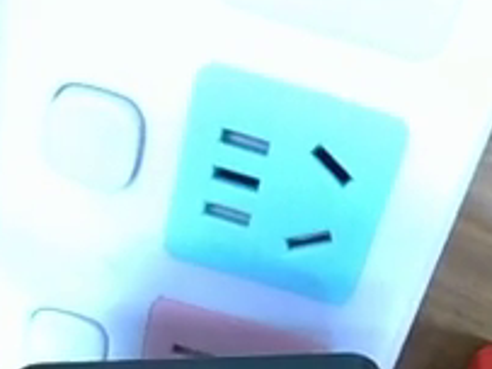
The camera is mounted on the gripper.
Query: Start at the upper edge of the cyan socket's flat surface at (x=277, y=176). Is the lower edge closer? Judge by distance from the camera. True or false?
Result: False
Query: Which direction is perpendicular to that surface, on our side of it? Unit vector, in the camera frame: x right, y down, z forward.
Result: (-0.14, 0.40, -0.91)
